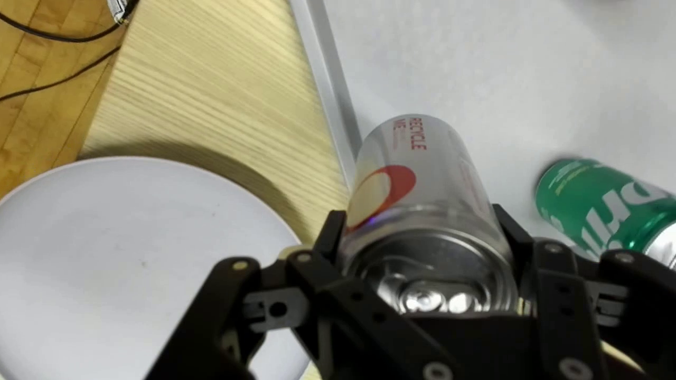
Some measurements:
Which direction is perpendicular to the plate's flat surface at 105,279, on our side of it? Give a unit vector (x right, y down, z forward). x=0.09, y=0.39, z=-0.92
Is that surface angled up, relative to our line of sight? No
